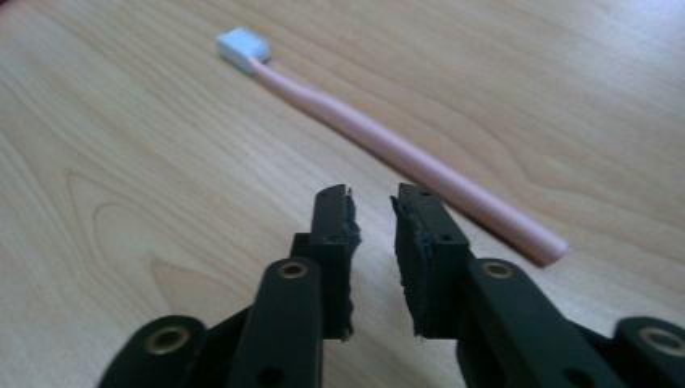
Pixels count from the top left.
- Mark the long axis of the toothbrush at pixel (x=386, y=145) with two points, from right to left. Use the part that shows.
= (x=561, y=257) and (x=216, y=39)
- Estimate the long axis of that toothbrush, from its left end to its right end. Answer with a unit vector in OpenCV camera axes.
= x=0.74, y=0.55, z=-0.38
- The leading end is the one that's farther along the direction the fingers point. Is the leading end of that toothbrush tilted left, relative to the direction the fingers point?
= yes
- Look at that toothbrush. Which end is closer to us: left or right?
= right
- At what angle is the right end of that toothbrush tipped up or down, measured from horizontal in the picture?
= 32° down
